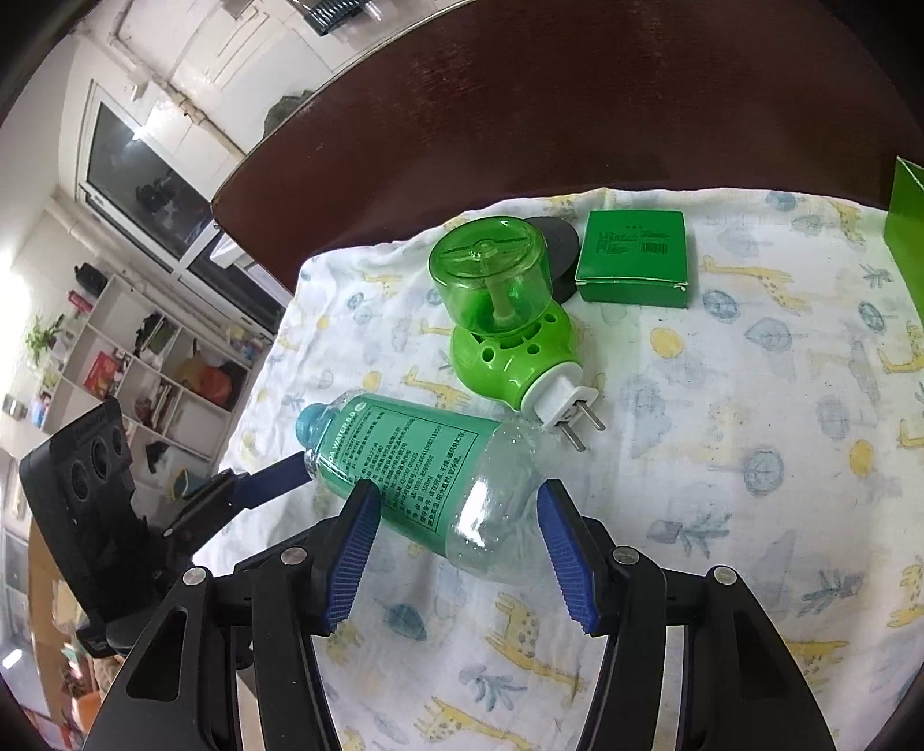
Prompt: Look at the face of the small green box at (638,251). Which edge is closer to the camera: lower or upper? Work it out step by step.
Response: Normal (right, down, forward): x=-0.46, y=-0.45, z=-0.76
Result: Lower

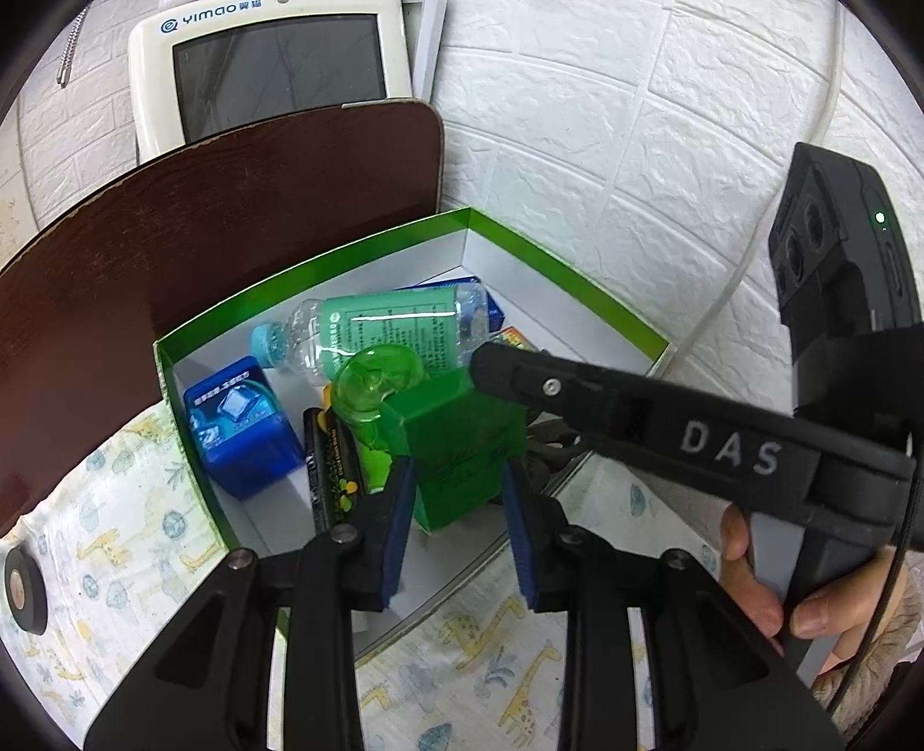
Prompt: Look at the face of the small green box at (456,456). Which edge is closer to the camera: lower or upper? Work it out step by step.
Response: Normal (right, down, forward): x=0.50, y=0.25, z=-0.83
Result: Upper

